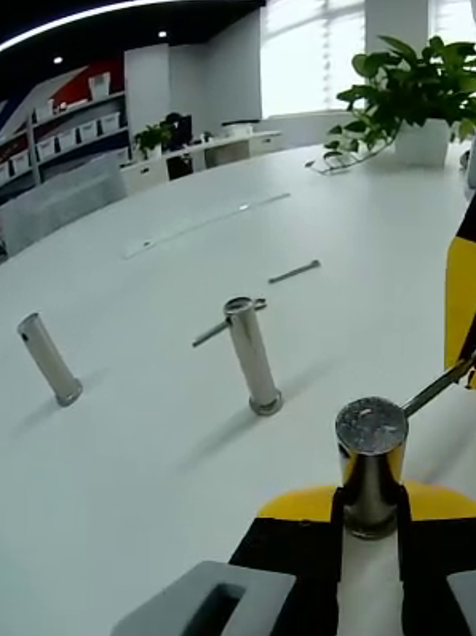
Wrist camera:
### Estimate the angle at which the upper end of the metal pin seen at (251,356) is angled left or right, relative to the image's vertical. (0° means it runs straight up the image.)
17° left

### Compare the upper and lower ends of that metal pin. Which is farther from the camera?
lower

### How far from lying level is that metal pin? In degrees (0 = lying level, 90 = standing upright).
89°

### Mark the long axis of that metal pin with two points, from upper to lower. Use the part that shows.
(235,298) and (270,414)

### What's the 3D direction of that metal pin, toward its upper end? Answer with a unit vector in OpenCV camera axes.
[-0.24, -0.81, -0.53]

